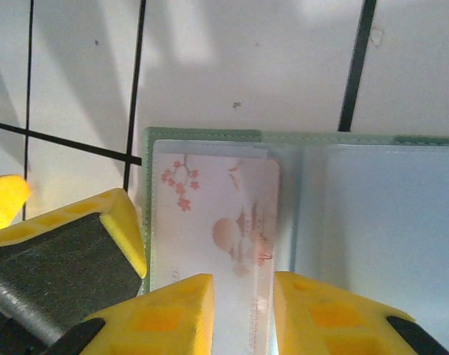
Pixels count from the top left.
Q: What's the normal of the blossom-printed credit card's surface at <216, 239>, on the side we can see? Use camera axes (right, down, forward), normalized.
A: x=-0.53, y=0.04, z=-0.84
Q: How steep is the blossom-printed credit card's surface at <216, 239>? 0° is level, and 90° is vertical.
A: 1 deg
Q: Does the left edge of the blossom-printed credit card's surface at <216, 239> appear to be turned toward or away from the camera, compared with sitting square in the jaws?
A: away from the camera
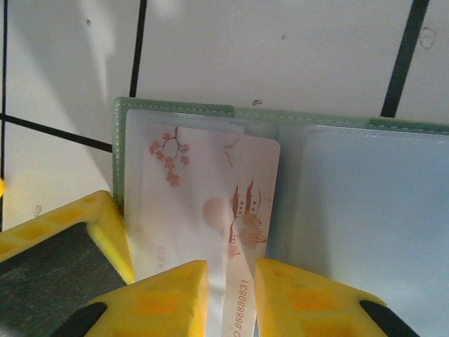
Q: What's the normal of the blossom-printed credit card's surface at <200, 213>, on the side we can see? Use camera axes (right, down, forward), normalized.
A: x=-0.40, y=0.13, z=-0.91
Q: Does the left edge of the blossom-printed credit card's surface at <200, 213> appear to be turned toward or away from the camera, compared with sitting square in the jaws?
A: away from the camera
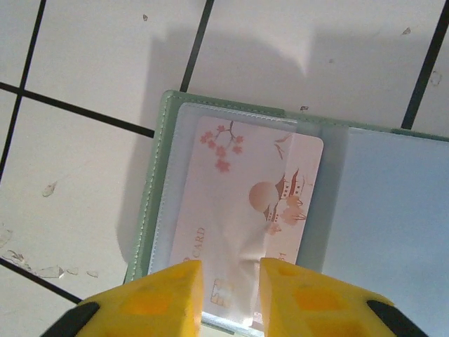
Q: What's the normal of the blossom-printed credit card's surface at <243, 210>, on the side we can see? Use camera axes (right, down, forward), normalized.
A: x=-0.25, y=-0.02, z=-0.97
